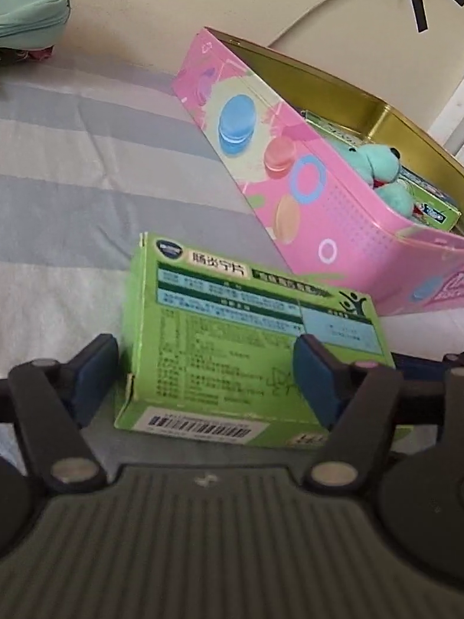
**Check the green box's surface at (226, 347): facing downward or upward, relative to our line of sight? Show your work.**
Normal (right, down, forward): (0.45, -0.57, -0.69)
Result: Up

